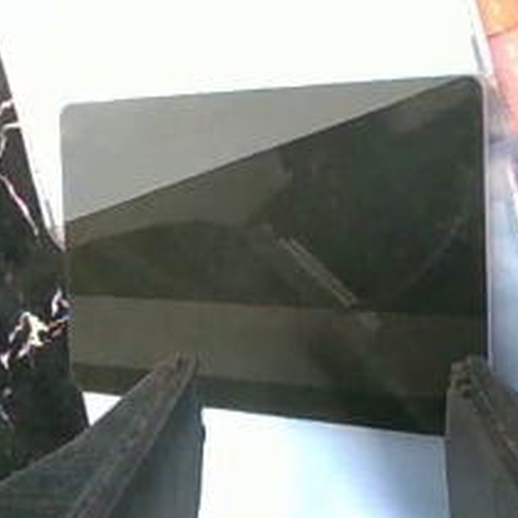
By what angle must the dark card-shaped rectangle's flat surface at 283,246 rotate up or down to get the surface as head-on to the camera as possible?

turn it up by 5 degrees

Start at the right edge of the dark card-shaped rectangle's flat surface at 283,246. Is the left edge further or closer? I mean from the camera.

further

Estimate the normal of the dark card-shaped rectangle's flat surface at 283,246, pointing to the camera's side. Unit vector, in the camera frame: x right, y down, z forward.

[-0.56, 0.09, -0.83]

